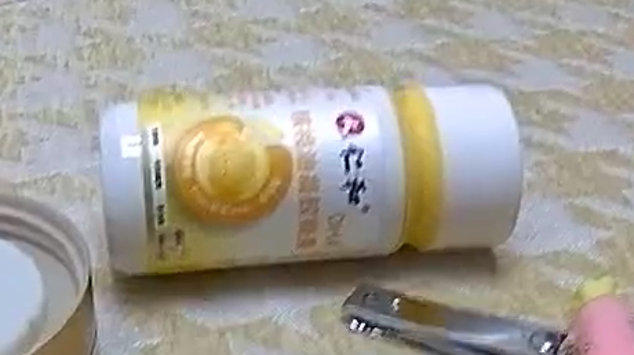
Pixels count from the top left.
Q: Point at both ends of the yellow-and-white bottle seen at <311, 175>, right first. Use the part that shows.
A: <522, 166> and <101, 192>
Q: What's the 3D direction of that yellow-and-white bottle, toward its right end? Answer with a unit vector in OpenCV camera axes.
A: x=0.98, y=-0.06, z=0.19
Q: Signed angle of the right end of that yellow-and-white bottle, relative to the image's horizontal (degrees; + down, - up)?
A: -3
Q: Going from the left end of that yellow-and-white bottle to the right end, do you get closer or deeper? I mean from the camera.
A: Deeper
